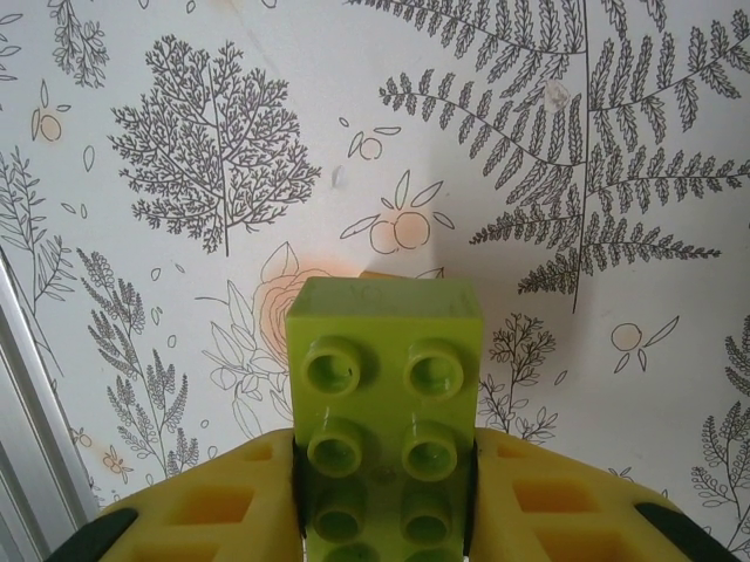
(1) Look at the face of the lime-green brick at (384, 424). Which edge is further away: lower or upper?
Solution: Lower.
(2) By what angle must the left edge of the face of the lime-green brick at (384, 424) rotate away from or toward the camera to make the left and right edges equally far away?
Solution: Turn it 1° toward the camera.
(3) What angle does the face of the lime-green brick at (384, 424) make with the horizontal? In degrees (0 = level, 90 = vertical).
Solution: 11°.
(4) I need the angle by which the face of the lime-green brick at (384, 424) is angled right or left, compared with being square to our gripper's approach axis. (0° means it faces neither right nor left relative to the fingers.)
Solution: 2° left.
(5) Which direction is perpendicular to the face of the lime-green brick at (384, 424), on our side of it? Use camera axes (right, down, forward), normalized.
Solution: [-0.04, 0.26, -0.96]
